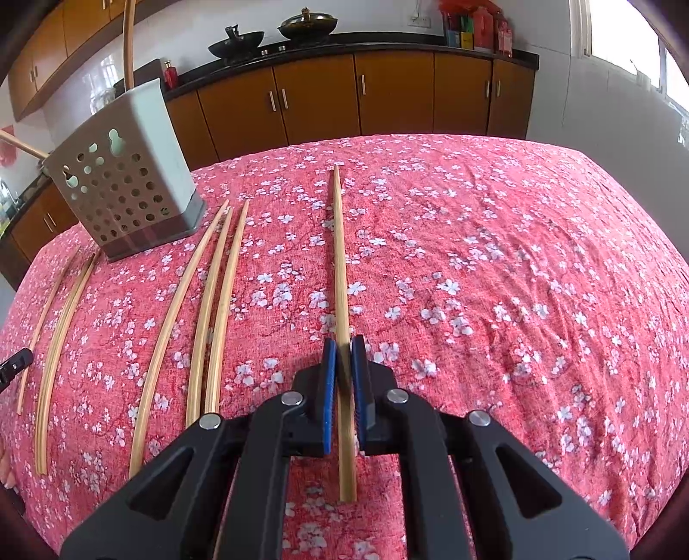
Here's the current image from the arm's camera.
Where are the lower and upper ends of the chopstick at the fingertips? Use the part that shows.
(349, 502) and (336, 164)
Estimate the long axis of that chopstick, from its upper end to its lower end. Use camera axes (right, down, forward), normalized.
[0.04, 0.76, -0.65]
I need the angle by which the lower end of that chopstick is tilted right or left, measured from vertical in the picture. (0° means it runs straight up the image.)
2 degrees right
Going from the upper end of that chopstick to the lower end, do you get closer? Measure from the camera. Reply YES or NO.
YES
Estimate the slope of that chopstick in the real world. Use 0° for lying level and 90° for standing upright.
0 degrees
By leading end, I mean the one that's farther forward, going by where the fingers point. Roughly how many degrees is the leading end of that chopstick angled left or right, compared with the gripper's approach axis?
3 degrees left
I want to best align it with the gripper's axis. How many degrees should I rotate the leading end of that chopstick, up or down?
turn it 35 degrees down
